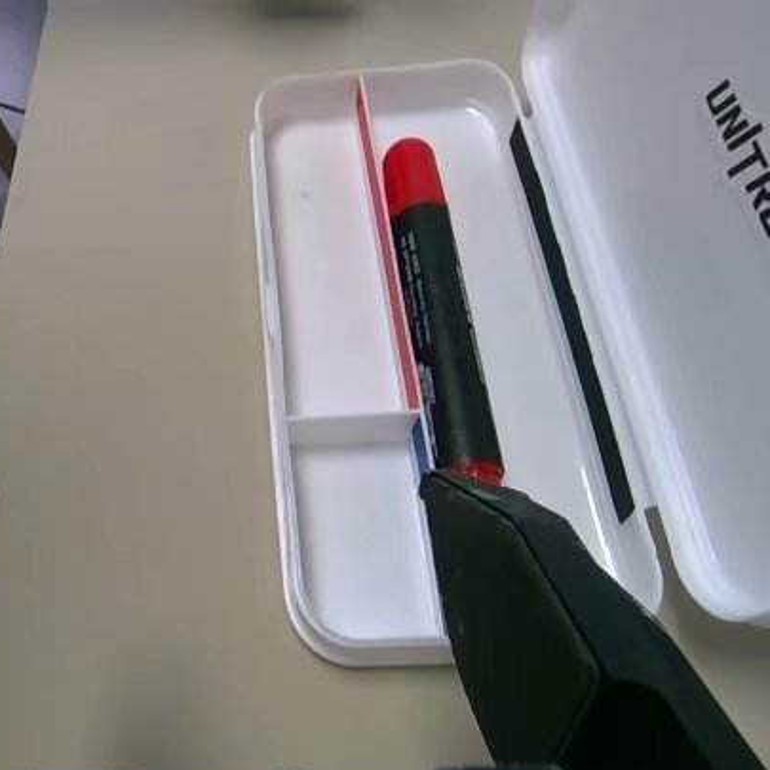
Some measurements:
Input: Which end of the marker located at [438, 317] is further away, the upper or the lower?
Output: The upper end.
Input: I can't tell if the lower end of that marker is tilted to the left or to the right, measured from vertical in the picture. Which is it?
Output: To the right.
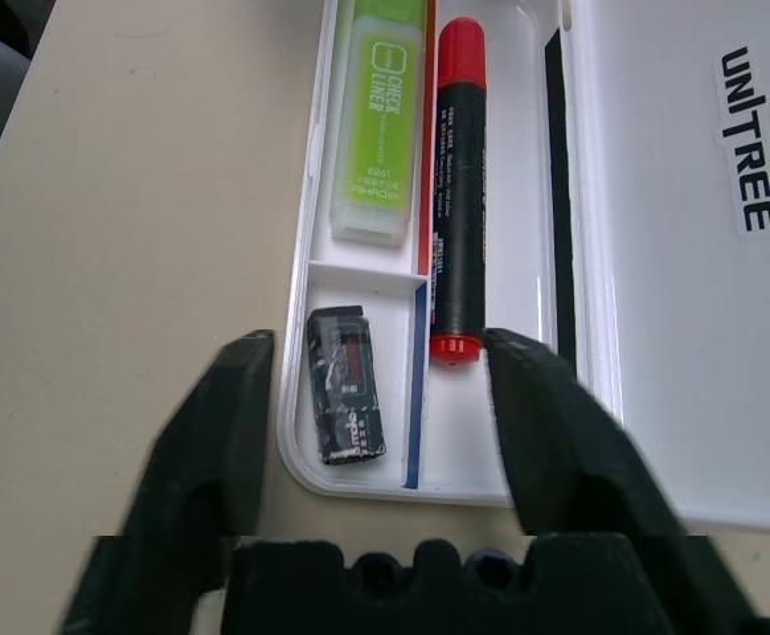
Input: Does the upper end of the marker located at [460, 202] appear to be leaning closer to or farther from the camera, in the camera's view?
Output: Farther from the camera.
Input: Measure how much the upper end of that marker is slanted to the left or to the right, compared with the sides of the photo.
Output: To the right by 1 deg.
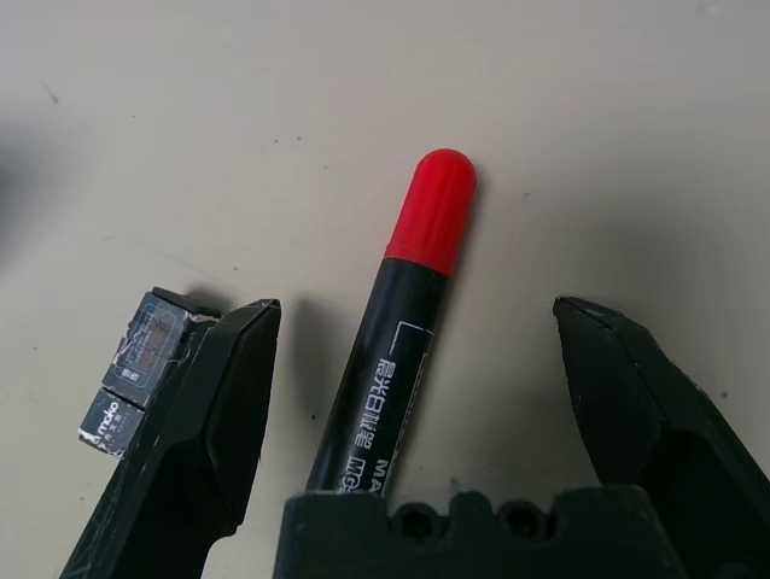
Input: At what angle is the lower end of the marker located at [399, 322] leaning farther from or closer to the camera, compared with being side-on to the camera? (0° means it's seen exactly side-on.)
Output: Closer to the camera by 7 deg.
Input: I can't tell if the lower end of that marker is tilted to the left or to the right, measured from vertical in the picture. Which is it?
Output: To the left.
